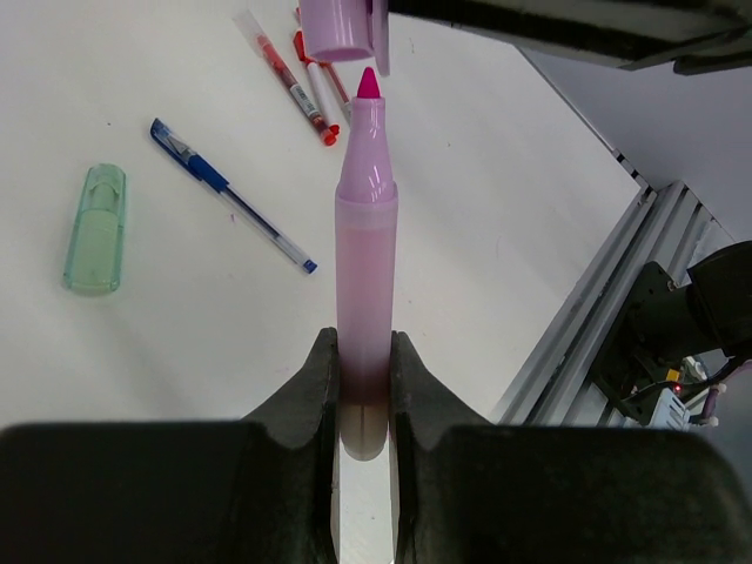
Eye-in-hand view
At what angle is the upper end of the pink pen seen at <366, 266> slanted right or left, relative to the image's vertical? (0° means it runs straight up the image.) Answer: right by 1 degree
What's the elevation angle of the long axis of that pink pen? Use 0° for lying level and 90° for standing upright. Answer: 44 degrees
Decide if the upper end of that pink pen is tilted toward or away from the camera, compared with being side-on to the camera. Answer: toward
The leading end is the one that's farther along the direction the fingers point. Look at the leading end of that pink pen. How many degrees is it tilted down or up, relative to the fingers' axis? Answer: up by 65 degrees
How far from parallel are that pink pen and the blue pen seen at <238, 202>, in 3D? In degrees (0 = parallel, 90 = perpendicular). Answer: 50 degrees
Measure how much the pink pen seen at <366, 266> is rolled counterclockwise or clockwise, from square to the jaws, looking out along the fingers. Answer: 0 degrees
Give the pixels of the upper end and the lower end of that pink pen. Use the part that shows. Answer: <368, 67> and <364, 458>
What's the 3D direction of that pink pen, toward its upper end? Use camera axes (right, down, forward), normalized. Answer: (0.02, -0.92, -0.40)
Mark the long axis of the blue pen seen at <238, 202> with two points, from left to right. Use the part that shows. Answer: <150, 124> and <314, 270>
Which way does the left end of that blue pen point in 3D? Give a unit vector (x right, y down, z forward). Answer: (-0.74, -0.67, -0.12)
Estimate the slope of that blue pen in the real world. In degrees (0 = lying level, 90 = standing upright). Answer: 2 degrees
